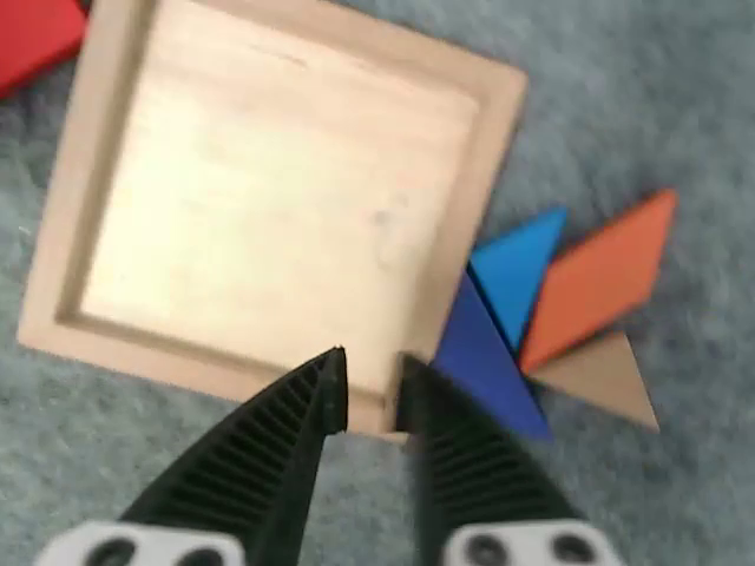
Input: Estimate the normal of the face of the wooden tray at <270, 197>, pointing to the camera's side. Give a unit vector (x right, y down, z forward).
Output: (0.08, 0.13, -0.99)
